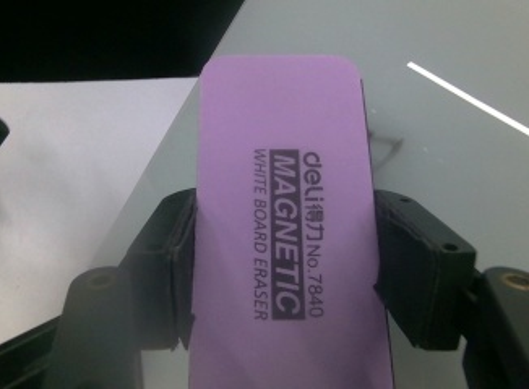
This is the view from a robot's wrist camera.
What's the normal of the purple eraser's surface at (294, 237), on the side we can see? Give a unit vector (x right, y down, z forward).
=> x=0.01, y=-0.21, z=-0.98
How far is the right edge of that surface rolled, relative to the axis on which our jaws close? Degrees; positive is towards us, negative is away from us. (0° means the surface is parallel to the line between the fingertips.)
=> 2
